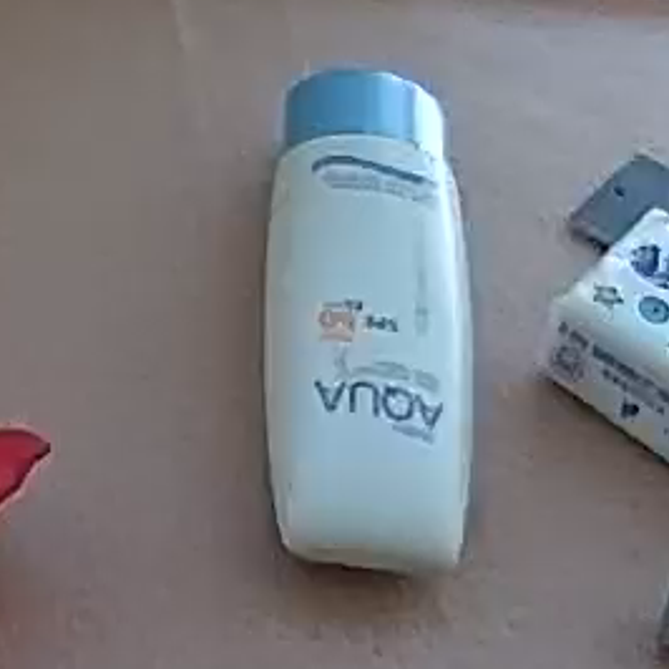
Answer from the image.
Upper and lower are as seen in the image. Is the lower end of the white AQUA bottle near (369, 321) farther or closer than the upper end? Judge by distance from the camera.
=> Closer.
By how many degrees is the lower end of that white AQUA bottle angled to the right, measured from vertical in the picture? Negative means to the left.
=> 0
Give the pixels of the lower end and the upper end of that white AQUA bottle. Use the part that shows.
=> (366, 577) and (365, 65)
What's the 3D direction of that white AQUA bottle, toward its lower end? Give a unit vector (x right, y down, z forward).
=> (-0.02, 0.75, -0.66)
